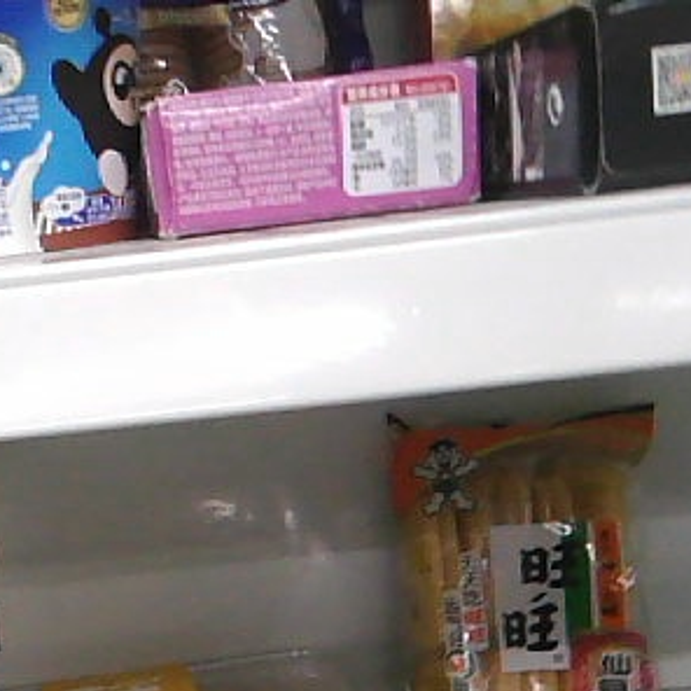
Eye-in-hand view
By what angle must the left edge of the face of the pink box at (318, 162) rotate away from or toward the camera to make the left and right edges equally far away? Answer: Turn it away from the camera by 11°
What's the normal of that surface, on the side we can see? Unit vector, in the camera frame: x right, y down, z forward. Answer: [0.22, 0.09, -0.97]
